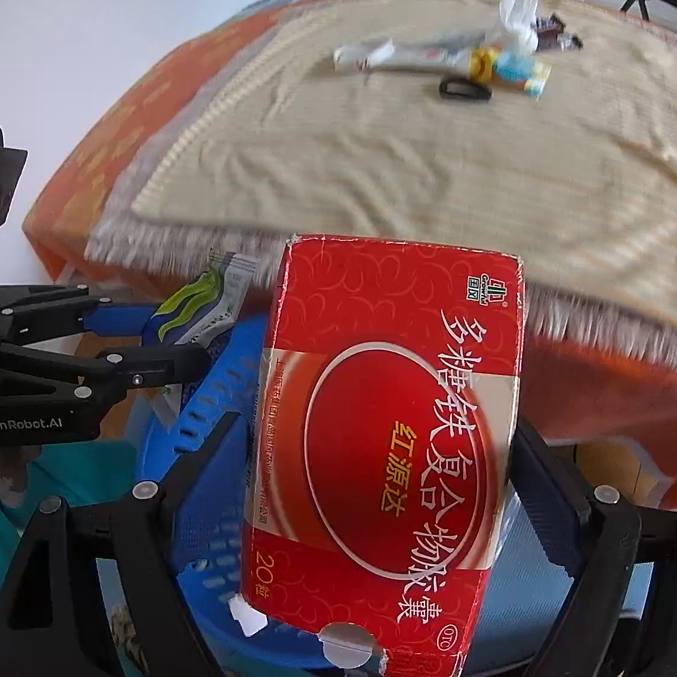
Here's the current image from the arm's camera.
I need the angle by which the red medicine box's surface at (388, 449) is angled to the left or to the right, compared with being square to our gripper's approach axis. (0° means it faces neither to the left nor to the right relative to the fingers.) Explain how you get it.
Normal (right, down, forward): x=-0.23, y=-0.19, z=-0.95
Fingers: x=0.08, y=-0.31, z=0.95
Result: 10° left
